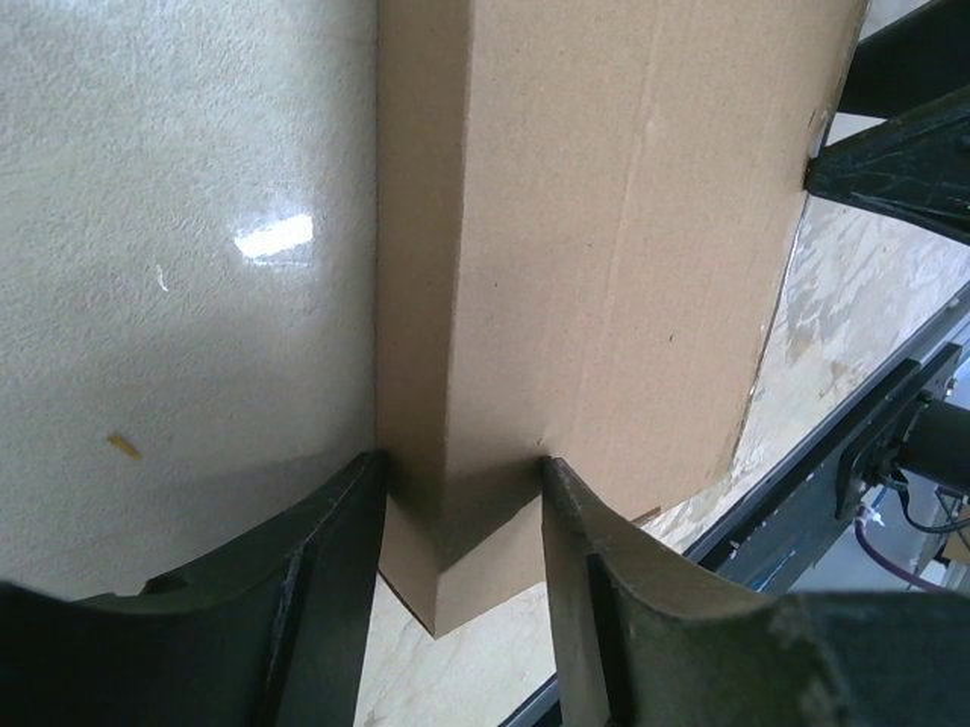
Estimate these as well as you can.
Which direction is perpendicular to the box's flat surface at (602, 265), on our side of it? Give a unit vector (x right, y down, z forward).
[0.60, 0.38, -0.70]
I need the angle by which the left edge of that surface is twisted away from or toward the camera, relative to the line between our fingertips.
Toward the camera by 37 degrees
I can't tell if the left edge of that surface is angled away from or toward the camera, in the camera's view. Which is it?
Toward the camera
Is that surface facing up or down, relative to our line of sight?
Down
